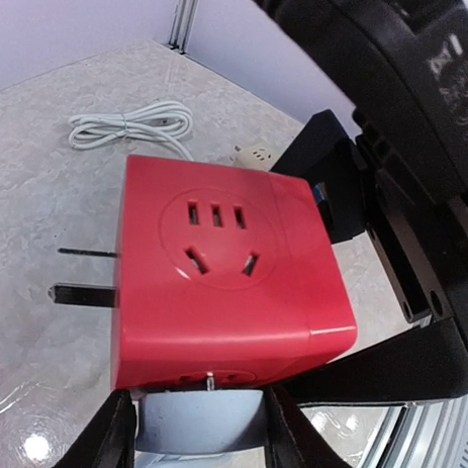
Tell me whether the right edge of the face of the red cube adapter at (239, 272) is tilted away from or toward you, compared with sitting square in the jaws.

Away

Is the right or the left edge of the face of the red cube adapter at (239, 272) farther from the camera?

Right

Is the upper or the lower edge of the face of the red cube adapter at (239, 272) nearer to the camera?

Lower

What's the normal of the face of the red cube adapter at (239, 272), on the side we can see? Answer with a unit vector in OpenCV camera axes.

[0.32, -0.57, -0.76]

